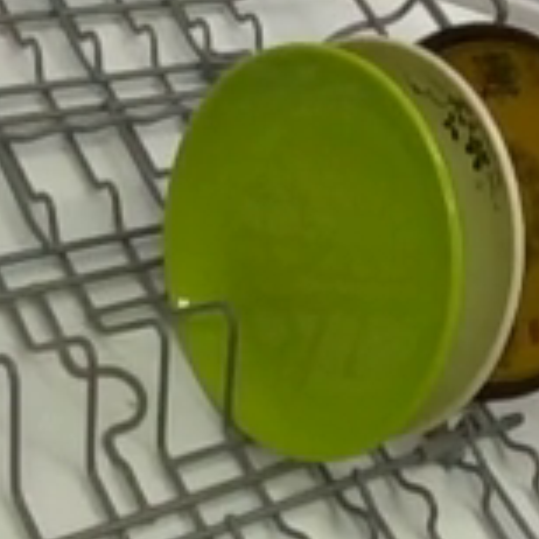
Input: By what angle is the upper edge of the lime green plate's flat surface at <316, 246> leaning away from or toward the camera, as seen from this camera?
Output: Toward by 5 deg
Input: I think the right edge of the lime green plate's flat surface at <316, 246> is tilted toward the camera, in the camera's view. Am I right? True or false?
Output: True
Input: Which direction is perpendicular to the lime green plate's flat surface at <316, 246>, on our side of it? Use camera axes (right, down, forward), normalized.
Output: x=-0.72, y=0.08, z=-0.69
